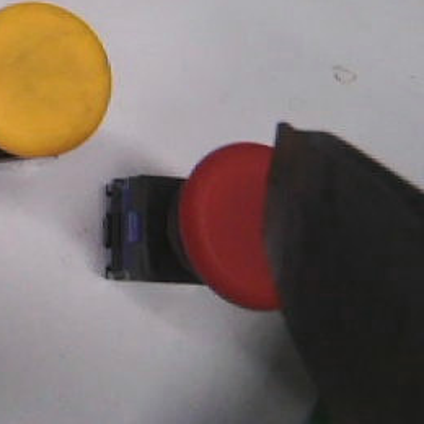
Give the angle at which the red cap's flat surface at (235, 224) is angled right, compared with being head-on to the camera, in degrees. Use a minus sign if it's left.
26
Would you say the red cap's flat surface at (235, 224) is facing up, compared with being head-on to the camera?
yes
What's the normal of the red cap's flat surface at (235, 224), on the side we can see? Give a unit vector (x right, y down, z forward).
(0.41, -0.14, -0.90)
